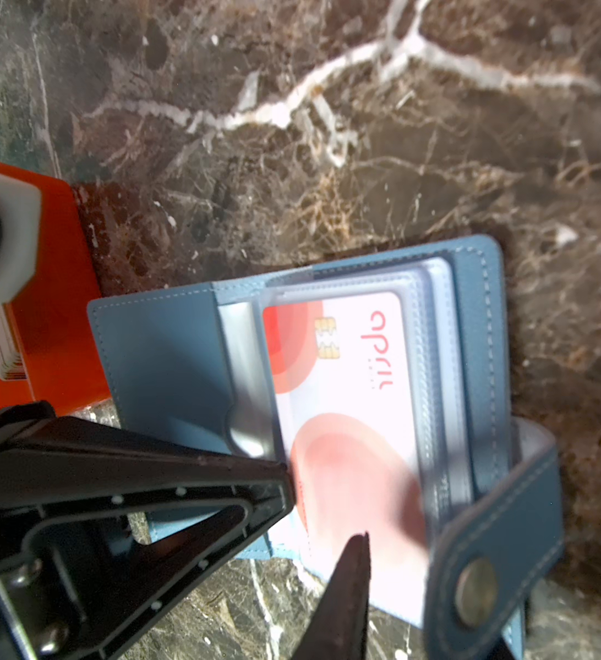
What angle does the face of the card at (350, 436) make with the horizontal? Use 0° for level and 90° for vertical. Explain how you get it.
Normal (right, down, forward): [-0.74, 0.17, -0.65]
Up: [-0.72, 0.15, -0.67]
Result: 2 deg.

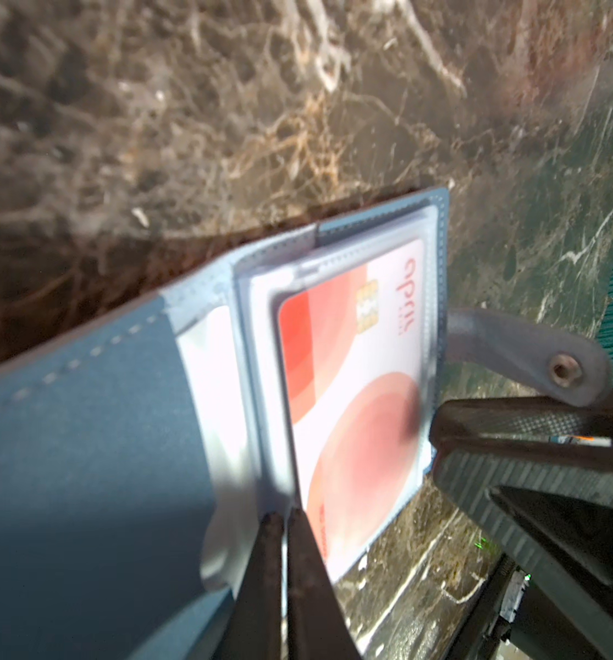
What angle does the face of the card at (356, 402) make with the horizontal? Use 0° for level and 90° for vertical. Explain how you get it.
Normal (right, down, forward): [0.70, 0.22, -0.68]
Up: [0.70, 0.24, -0.67]
Result: 1 deg.

